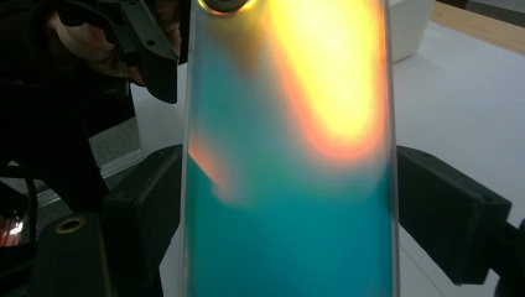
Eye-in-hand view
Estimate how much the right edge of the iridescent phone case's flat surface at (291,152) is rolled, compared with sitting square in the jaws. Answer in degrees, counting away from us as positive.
-2
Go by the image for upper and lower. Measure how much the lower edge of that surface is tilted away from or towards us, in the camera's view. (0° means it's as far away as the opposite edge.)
7 degrees towards.
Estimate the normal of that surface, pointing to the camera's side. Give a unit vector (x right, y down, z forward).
(-0.02, -0.14, -0.99)
